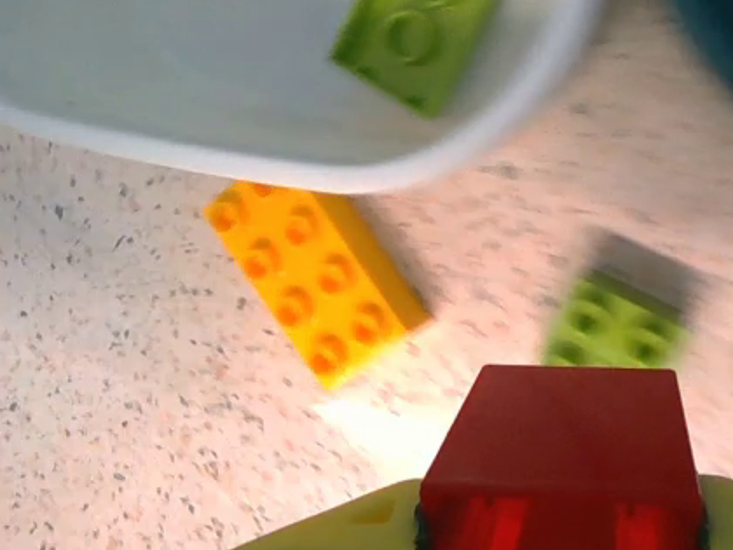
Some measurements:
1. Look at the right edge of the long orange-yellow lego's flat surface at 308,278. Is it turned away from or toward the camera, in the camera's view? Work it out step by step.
Normal (right, down, forward): [-0.45, 0.14, -0.88]
Result: toward the camera
